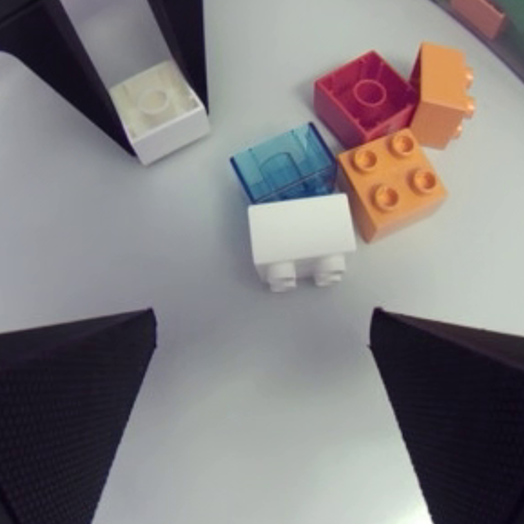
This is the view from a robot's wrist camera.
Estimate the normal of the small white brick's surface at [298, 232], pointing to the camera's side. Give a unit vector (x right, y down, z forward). (-0.09, -0.17, -0.98)
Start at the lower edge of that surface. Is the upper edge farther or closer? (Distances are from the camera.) farther
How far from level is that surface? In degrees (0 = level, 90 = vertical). 4 degrees
